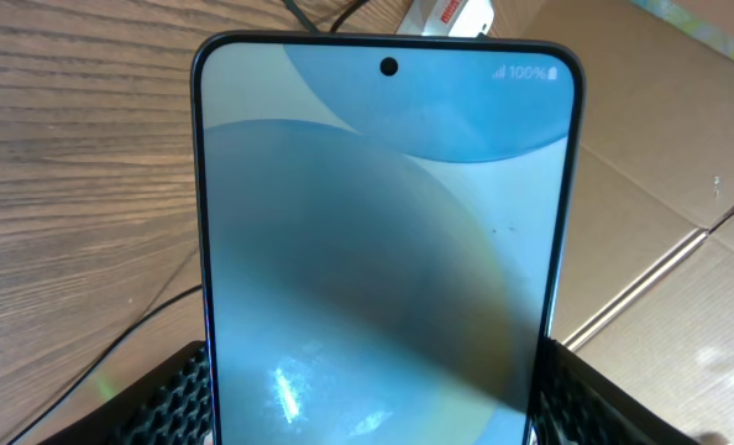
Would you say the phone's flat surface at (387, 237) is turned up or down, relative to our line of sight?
Down.
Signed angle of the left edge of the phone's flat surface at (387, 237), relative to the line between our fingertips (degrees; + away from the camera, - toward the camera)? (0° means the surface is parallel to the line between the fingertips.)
0
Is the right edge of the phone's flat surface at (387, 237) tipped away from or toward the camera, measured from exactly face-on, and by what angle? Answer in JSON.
{"direction": "away", "degrees": 3}
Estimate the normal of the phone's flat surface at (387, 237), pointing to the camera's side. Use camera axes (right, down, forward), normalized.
(0.00, 0.26, -0.97)
